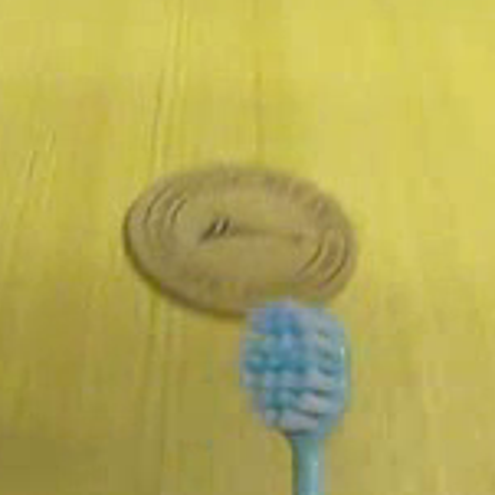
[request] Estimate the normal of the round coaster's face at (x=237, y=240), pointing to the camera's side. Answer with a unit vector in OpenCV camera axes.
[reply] [0.13, -0.72, -0.68]
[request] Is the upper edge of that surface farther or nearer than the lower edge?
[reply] farther
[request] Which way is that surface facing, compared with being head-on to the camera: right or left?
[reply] right
